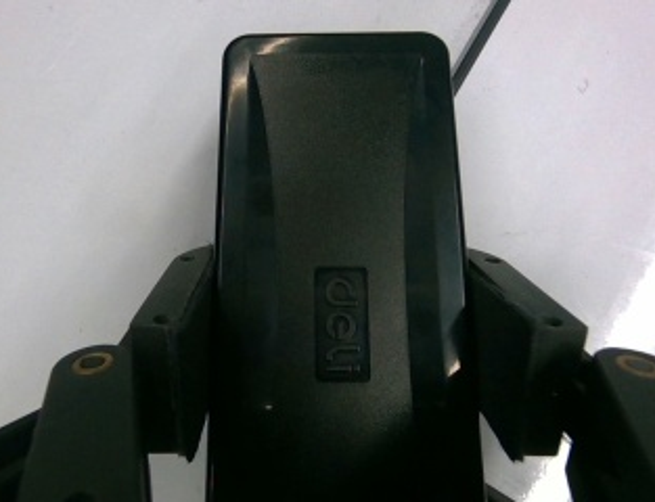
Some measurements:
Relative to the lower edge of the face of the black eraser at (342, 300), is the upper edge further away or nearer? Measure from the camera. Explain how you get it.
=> Normal (right, down, forward): x=0.05, y=-0.24, z=-0.97
Result: further away
